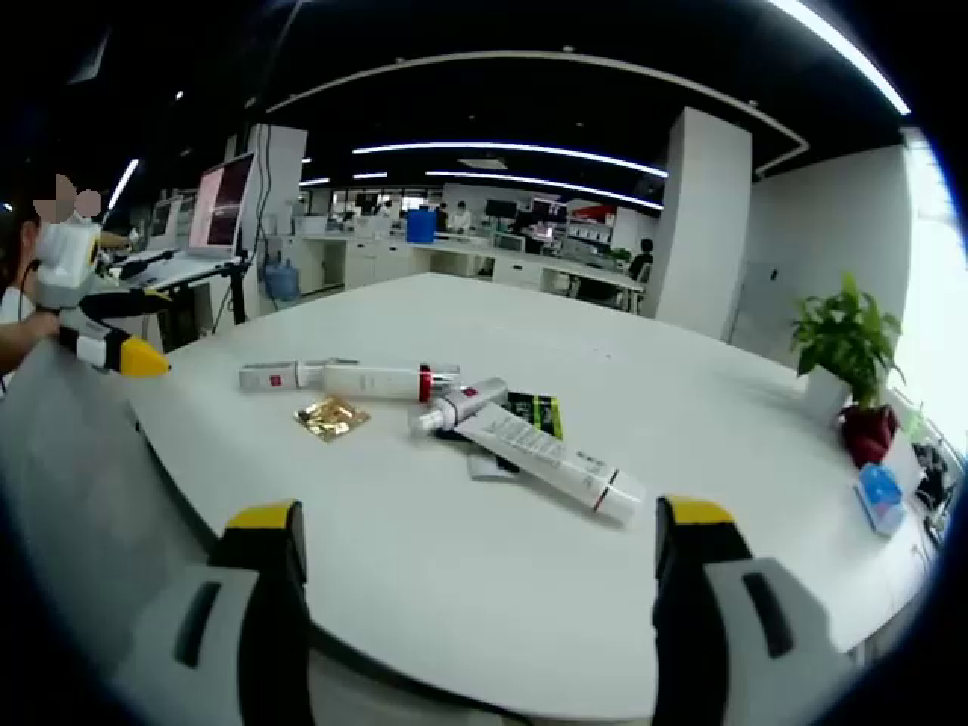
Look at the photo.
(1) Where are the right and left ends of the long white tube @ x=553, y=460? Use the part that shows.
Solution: x=641, y=510 and x=465, y=407
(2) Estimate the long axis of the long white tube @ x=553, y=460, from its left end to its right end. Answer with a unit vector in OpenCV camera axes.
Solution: [0.73, 0.37, -0.57]
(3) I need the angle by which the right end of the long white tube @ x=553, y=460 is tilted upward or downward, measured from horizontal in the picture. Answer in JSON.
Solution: {"direction": "down", "degrees": 31}
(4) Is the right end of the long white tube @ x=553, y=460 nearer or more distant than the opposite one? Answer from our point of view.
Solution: nearer
